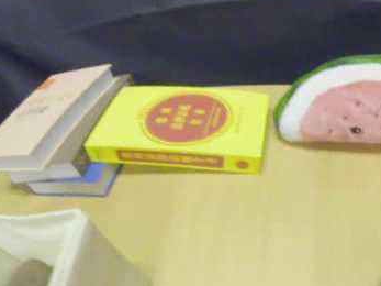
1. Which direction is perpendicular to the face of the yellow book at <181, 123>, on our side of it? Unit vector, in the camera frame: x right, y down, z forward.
(-0.09, -0.72, -0.69)
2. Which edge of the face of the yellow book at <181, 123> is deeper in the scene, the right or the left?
Left
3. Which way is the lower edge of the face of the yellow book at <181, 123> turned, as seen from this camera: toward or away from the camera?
Toward
